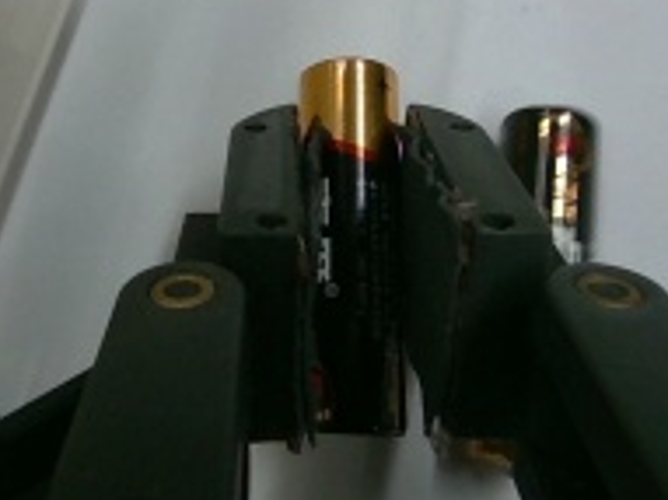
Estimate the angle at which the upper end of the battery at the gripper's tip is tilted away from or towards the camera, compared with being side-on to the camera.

Away by 9°

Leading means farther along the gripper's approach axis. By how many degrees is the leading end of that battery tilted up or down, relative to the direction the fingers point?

Up by 57°

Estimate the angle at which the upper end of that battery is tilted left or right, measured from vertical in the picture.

Left by 3°

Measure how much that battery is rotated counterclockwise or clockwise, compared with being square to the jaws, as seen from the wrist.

Counterclockwise by 1°

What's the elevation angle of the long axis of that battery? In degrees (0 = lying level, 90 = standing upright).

6°

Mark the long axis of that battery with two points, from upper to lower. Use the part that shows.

<345, 57> and <362, 435>

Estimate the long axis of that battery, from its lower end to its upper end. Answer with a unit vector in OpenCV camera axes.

[-0.04, -0.99, 0.13]

